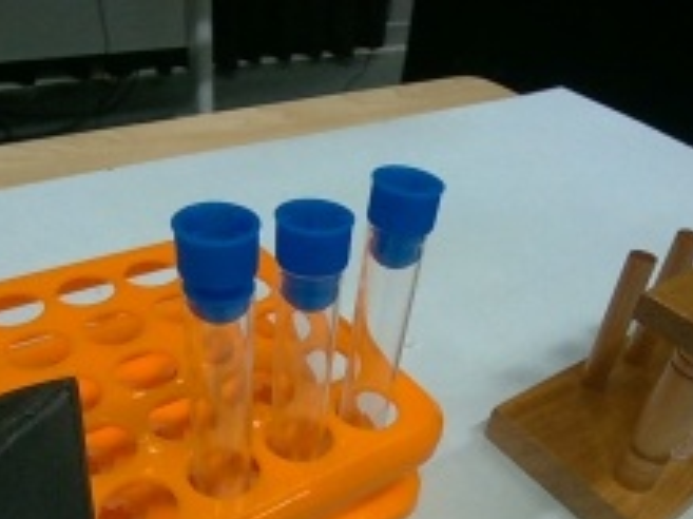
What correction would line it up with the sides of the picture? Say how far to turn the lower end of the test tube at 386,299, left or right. Turn it 12° right.
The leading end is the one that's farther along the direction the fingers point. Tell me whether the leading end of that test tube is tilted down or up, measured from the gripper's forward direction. Down.
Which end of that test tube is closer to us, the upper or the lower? The upper end.
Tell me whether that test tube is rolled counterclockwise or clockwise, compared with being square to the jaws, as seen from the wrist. Clockwise.
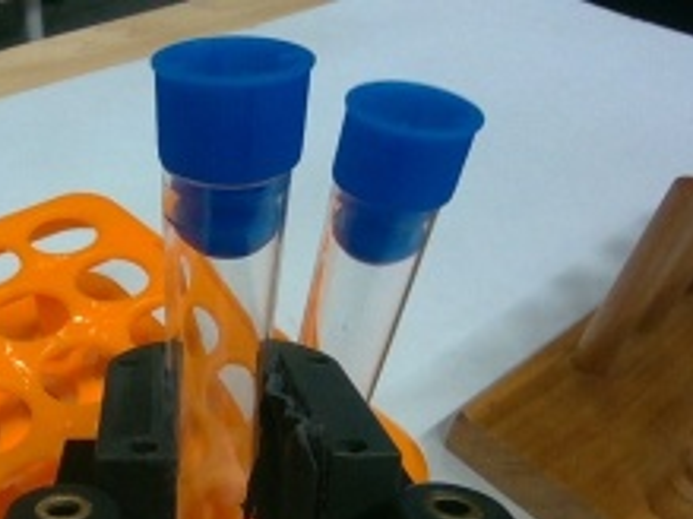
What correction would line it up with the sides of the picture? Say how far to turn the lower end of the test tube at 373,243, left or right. Turn it 15° right.
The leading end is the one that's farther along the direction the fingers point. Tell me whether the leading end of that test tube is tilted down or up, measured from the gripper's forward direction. Down.
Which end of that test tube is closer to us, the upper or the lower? The upper end.
